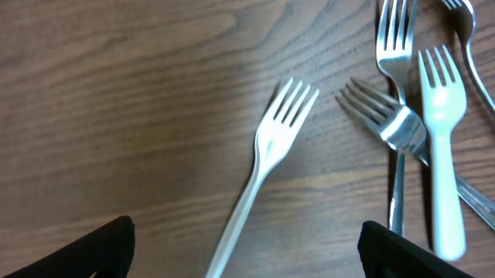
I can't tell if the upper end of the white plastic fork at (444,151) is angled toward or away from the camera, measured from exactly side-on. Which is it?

toward

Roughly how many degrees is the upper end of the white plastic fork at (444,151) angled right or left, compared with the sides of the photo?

1° left

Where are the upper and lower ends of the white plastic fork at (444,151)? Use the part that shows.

(441,46) and (446,260)

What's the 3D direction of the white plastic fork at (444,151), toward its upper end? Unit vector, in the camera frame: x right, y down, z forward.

[-0.25, -0.92, -0.29]

